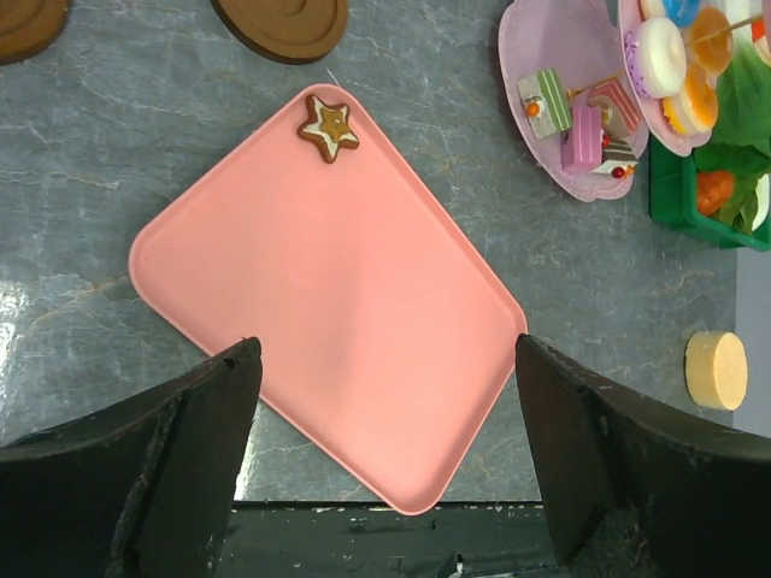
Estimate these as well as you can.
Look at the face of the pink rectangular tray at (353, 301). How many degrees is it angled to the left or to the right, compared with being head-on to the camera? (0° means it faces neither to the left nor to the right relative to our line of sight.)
right by 28 deg

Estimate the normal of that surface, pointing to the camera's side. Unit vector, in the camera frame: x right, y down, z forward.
(0.53, -0.07, -0.84)

